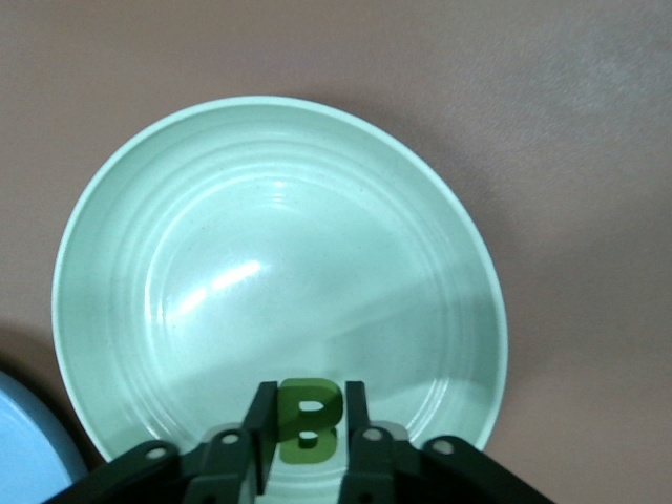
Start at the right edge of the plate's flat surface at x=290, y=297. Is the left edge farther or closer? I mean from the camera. farther
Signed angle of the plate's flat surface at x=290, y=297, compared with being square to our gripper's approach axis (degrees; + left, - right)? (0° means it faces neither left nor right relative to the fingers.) 12
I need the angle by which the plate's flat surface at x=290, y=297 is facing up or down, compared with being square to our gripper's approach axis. down by 1°
